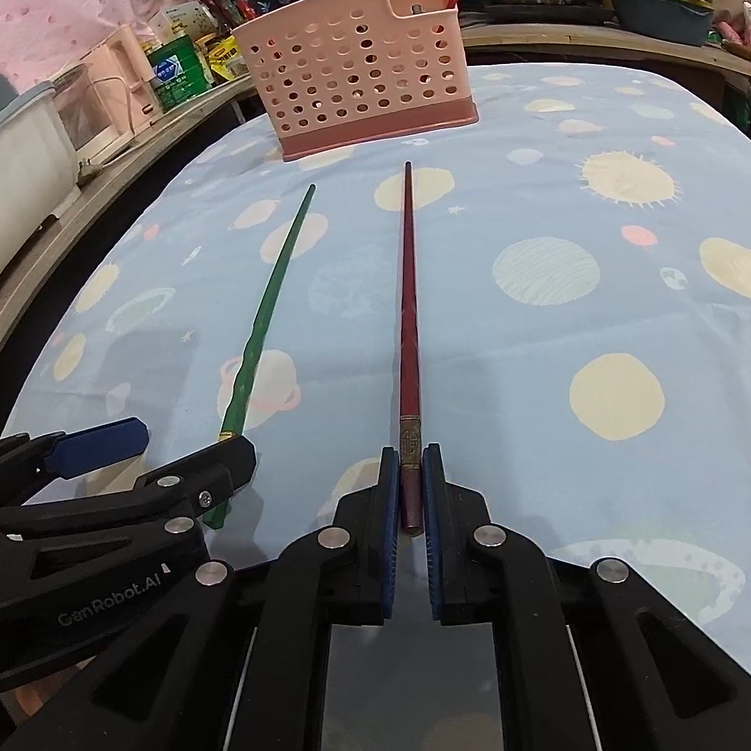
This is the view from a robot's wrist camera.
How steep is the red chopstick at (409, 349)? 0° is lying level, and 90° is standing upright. 1 deg
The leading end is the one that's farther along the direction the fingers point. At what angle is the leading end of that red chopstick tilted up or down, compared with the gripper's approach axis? Up by 37 deg
